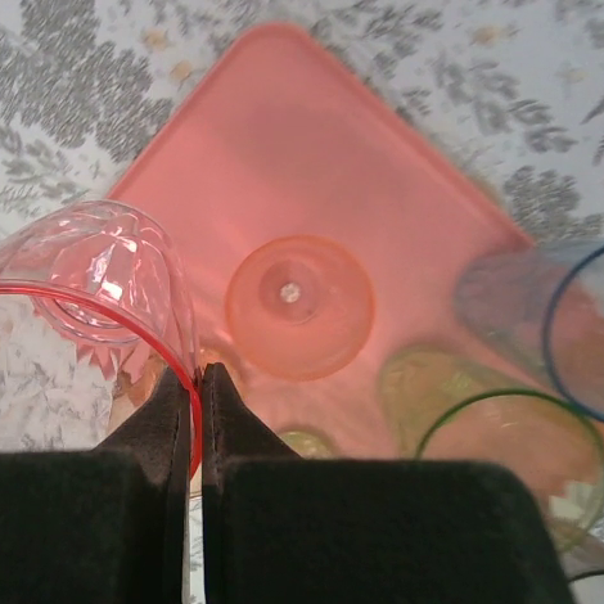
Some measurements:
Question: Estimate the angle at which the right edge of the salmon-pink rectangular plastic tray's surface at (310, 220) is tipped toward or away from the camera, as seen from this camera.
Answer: 5 deg away

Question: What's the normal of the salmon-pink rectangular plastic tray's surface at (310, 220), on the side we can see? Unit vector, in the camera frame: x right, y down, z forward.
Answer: [0.07, 0.13, -0.99]

